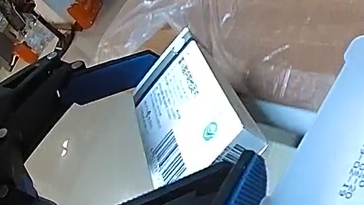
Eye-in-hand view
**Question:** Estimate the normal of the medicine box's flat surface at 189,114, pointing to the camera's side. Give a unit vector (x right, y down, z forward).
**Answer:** x=-0.72, y=-0.48, z=-0.50

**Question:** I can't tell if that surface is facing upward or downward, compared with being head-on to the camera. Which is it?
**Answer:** up

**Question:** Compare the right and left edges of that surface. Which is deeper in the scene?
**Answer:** left

